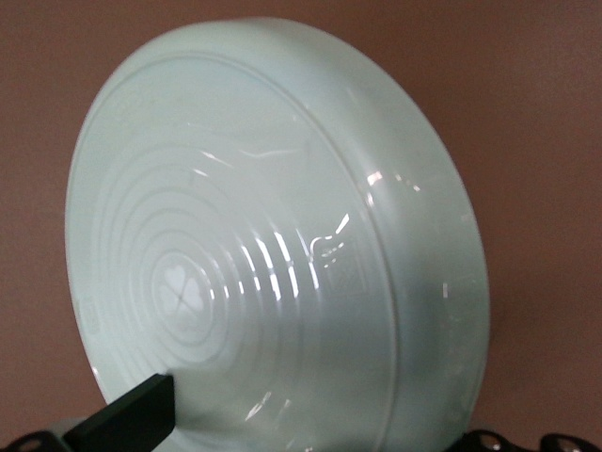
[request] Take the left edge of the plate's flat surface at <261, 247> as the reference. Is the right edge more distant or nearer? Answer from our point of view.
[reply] Nearer
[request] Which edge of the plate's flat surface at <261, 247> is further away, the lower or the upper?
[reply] Lower
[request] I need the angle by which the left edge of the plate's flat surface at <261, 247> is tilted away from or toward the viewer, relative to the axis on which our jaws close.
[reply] 30° away
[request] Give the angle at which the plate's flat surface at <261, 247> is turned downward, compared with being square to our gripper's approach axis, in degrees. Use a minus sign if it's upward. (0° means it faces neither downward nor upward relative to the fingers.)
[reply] 1
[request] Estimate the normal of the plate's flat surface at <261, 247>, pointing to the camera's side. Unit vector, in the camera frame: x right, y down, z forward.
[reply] x=-0.51, y=0.08, z=-0.86
